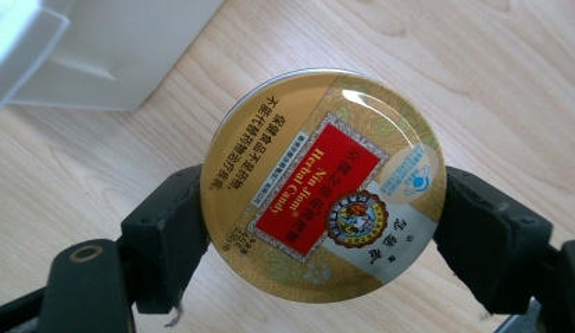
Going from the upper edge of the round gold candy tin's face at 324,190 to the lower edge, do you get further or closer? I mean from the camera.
further
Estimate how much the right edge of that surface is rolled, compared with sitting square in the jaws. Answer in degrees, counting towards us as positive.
0
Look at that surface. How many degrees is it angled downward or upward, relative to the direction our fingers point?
upward by 6°
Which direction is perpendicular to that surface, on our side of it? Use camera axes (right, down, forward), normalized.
(-0.02, 0.21, -0.98)
